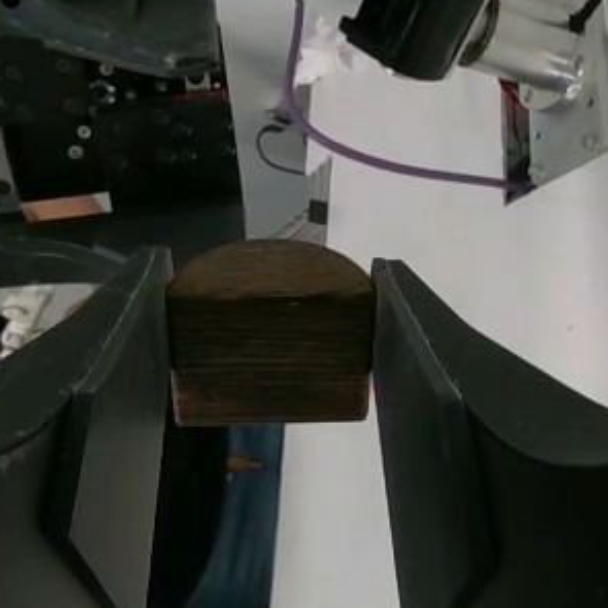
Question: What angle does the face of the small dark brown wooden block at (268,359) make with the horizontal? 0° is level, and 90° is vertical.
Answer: 81°

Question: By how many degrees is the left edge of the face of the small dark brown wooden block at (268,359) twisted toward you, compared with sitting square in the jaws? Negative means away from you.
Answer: -1

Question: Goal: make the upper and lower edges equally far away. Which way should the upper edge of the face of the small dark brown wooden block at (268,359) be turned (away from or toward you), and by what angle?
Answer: turn it 41° away from me

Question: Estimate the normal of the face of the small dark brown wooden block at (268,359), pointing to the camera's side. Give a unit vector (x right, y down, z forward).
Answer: [0.02, 0.60, -0.80]

